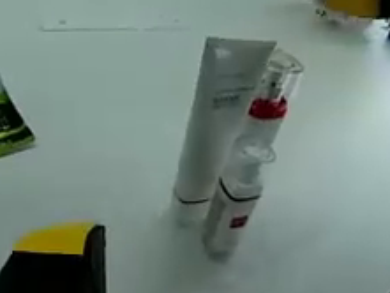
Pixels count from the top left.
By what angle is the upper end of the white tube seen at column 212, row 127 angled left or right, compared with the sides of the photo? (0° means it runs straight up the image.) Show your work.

Ends: upper column 244, row 32; lower column 184, row 222
Result: Right by 17°

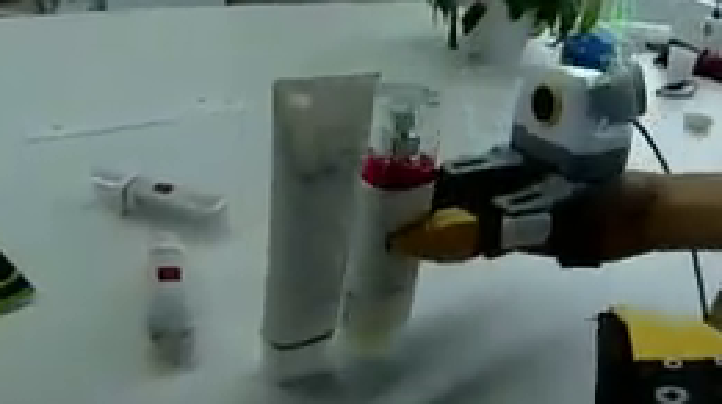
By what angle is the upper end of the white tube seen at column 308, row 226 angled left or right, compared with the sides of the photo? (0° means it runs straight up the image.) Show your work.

Ends: upper column 328, row 70; lower column 286, row 381
Result: Right by 8°

